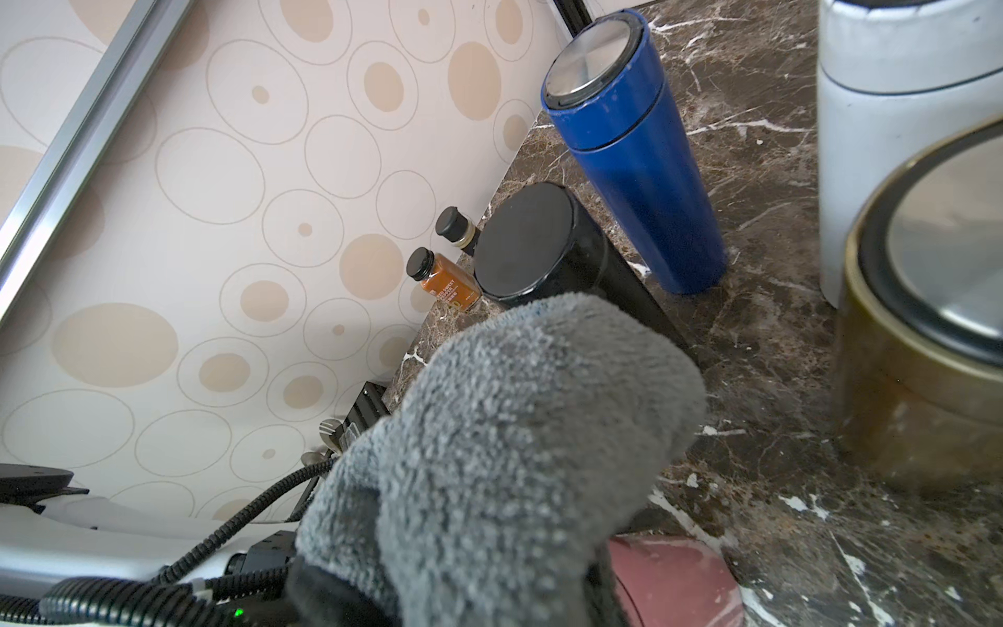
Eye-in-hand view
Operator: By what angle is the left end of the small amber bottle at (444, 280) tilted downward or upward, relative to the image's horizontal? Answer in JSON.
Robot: {"direction": "up", "degrees": 33}
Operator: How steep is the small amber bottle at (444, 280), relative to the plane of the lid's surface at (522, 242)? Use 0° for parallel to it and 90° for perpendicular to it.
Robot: 85 deg.
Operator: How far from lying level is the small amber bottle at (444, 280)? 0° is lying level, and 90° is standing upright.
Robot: 86 deg.
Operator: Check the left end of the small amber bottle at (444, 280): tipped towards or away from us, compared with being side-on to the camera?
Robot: Towards.
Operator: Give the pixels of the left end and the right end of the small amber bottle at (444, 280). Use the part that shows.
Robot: (409, 257) and (477, 301)
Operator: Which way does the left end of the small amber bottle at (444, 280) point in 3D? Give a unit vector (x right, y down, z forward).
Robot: [-0.66, -0.40, -0.63]
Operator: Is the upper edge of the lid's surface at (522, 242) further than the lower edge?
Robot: Yes.
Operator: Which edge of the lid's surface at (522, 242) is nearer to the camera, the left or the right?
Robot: The right edge.
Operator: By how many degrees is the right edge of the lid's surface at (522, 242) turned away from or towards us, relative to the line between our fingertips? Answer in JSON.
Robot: {"direction": "towards", "degrees": 39}
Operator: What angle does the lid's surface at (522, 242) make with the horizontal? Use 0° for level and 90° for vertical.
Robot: 1 deg.
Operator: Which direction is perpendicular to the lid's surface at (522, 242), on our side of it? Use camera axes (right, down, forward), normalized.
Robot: [-0.62, -0.36, -0.70]
